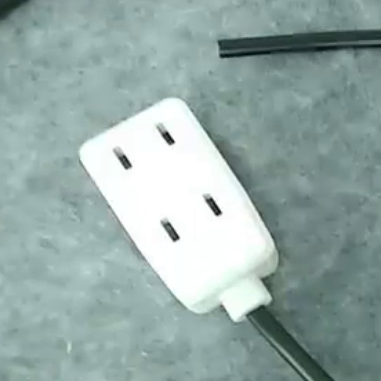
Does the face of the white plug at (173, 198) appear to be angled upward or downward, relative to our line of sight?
Upward.
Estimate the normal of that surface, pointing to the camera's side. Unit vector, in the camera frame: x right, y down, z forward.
(-0.22, -0.34, -0.91)
